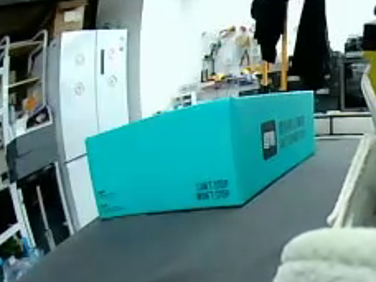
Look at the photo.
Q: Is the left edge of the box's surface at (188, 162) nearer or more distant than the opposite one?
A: more distant
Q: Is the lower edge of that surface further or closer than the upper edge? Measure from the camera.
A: further
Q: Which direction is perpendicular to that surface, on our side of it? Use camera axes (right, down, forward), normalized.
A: x=-0.57, y=0.16, z=-0.80
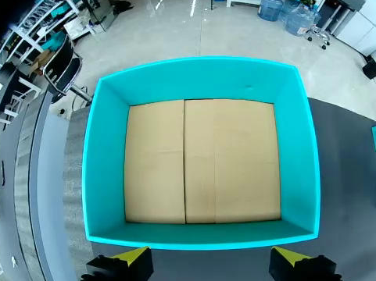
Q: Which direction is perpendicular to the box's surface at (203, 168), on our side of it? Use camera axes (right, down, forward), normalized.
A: x=-0.13, y=-0.29, z=-0.95
